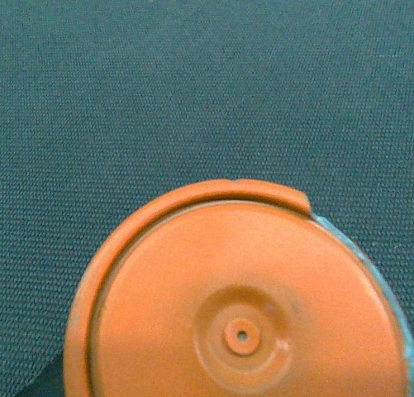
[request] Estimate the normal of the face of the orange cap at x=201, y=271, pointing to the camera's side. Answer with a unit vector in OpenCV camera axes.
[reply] x=0.02, y=-0.23, z=-0.97
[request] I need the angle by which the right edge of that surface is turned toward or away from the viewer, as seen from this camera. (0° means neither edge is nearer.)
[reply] 0 degrees.
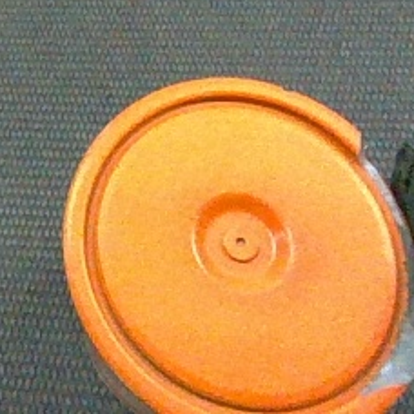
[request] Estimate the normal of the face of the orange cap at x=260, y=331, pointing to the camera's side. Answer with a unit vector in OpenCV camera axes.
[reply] x=0.17, y=-0.28, z=-0.94
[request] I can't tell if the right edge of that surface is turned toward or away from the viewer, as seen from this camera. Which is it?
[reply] Away.
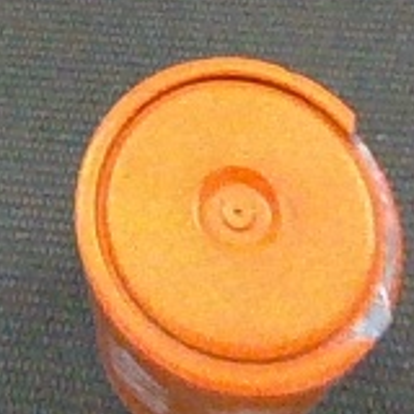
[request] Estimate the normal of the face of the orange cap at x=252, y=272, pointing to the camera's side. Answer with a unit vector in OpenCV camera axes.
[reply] x=0.06, y=-0.30, z=-0.95
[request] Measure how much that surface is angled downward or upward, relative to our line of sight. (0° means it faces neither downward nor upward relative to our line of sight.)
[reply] Up by 15 degrees.
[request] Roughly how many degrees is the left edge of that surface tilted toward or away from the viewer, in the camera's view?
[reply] Toward by 6 degrees.
